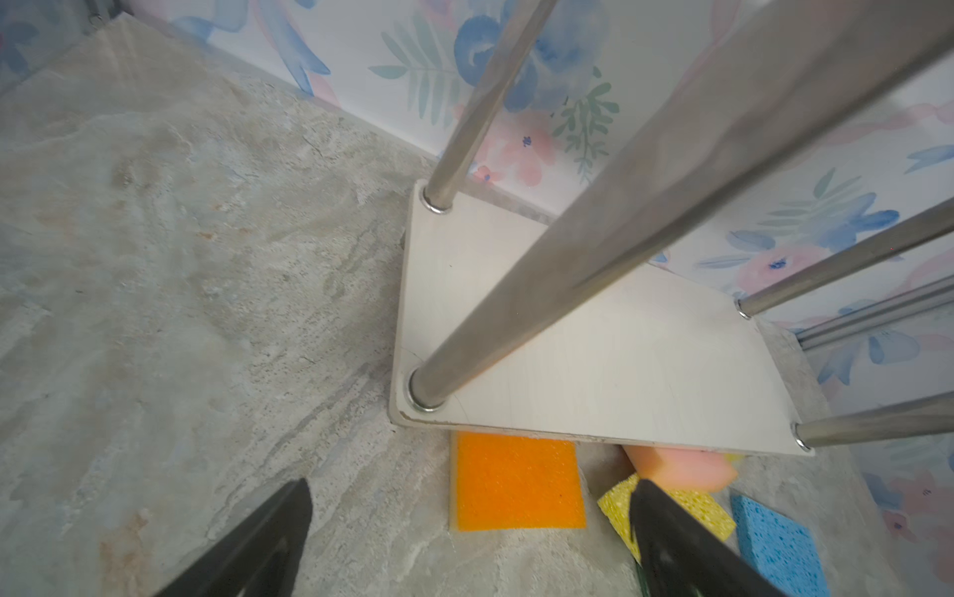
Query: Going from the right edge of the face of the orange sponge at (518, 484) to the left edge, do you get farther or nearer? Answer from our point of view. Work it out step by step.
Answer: Normal (right, down, forward): x=0.44, y=-0.45, z=-0.77
Result: nearer
